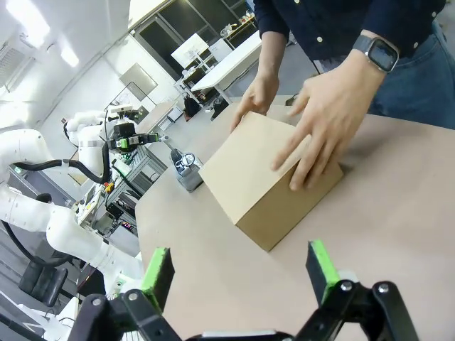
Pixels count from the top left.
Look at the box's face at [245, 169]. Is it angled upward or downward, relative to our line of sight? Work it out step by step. Normal (right, down, forward): x=-0.64, y=-0.62, z=-0.45
Result: upward
